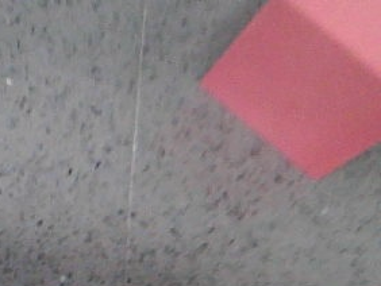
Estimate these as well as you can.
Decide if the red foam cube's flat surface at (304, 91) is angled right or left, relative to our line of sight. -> Left
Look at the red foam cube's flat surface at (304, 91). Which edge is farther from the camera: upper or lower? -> Lower
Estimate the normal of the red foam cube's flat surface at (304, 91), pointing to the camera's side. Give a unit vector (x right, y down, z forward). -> x=-0.54, y=0.63, z=-0.56
